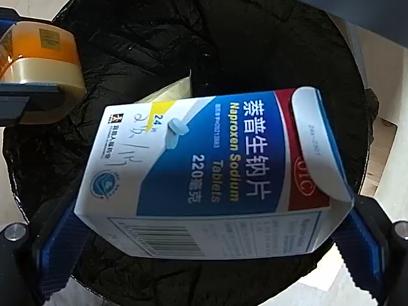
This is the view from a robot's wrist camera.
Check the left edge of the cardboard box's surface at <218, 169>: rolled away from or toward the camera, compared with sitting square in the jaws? away
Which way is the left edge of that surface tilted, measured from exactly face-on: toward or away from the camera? away
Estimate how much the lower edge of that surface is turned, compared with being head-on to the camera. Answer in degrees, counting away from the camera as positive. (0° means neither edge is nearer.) -31
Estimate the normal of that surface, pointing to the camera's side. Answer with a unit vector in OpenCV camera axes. [-0.21, -0.56, -0.81]
